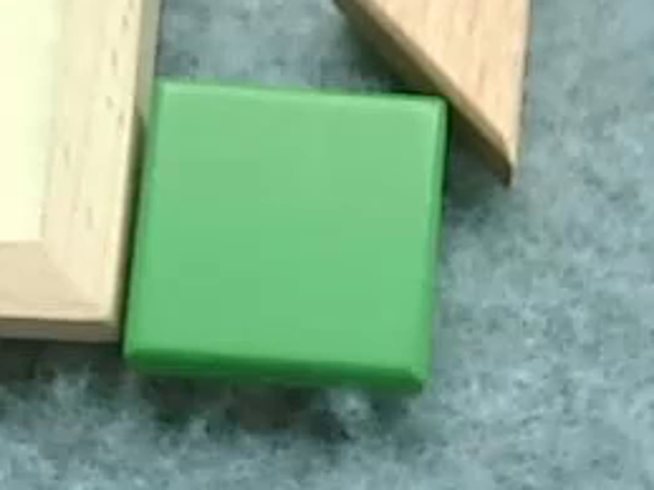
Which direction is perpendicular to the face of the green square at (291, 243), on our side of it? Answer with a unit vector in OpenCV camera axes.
[-0.06, -0.38, -0.93]
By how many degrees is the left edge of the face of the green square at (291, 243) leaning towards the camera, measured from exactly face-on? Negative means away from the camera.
-5
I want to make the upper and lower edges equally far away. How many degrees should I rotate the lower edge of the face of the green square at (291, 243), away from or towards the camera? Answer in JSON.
{"turn": "away", "degrees": 22}
